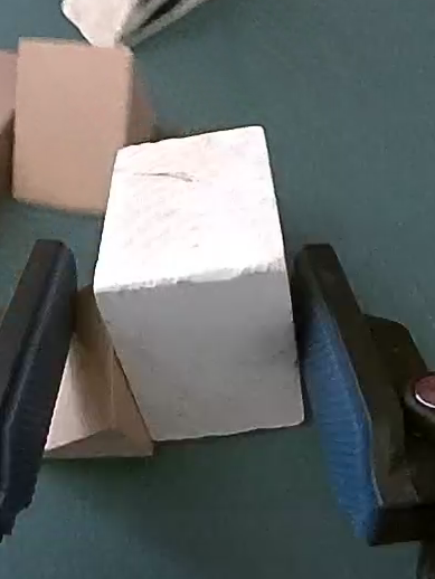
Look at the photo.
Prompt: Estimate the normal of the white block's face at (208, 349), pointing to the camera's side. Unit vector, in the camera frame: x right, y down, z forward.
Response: [0.05, 0.66, -0.75]

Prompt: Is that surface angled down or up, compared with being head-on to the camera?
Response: Down.

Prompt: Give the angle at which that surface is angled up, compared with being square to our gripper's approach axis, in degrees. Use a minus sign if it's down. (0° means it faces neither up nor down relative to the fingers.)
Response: -9

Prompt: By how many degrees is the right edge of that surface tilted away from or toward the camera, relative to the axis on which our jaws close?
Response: 0°.

